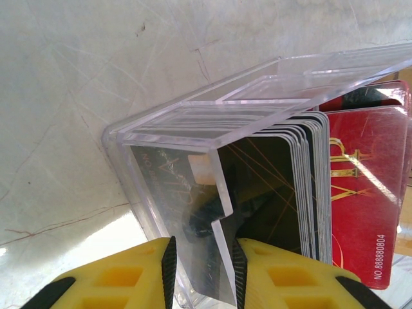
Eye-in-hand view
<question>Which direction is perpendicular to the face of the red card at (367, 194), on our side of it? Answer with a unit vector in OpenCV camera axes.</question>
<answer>x=-0.26, y=0.48, z=-0.84</answer>
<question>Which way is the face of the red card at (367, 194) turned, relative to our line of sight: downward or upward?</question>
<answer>down</answer>
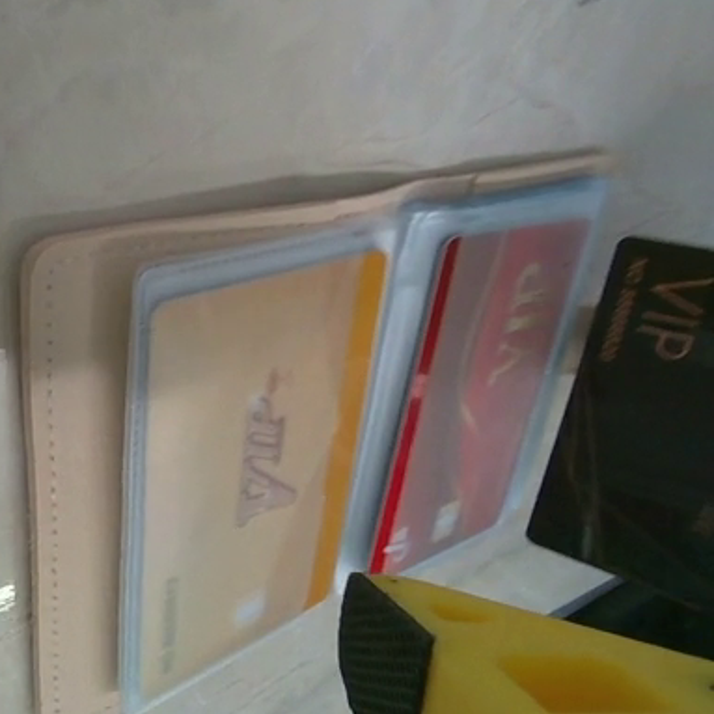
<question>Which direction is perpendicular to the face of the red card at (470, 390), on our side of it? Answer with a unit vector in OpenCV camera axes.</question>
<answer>x=0.75, y=0.37, z=-0.55</answer>
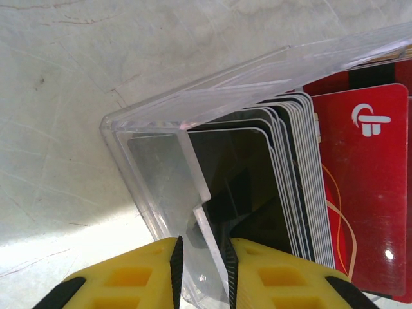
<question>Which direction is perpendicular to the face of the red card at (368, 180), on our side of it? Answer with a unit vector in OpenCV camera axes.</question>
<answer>x=-0.39, y=0.47, z=-0.79</answer>
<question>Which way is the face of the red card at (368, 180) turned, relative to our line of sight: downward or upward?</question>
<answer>down</answer>
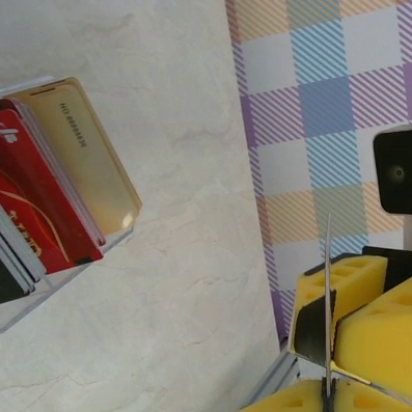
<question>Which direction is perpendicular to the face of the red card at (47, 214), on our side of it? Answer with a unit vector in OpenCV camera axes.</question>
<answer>x=-0.02, y=0.39, z=-0.92</answer>
